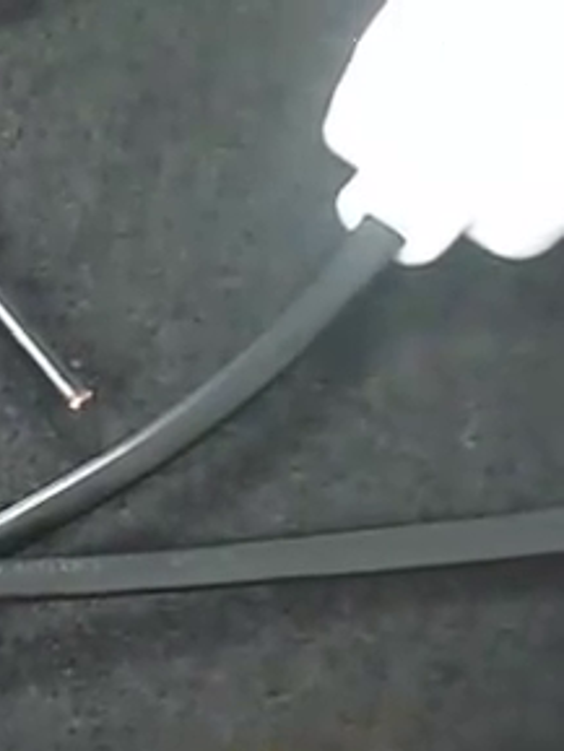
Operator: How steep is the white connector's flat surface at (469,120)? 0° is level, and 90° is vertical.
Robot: 36°.
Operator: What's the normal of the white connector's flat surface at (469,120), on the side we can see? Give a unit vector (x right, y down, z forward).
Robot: x=-0.05, y=0.27, z=-0.96
